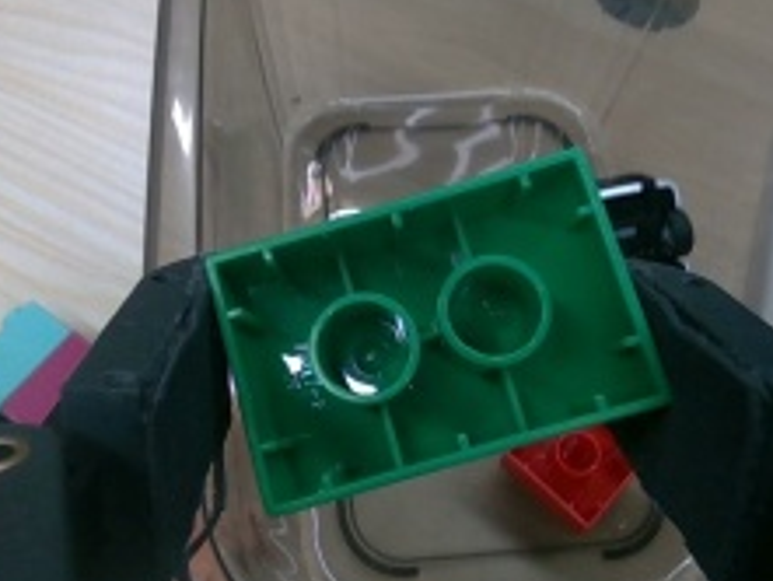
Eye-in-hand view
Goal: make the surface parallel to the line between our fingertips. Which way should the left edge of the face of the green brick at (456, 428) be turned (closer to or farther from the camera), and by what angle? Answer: Turn it closer to the camera by 5°.
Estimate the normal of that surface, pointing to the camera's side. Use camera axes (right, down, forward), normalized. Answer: (-0.03, -0.11, -0.99)
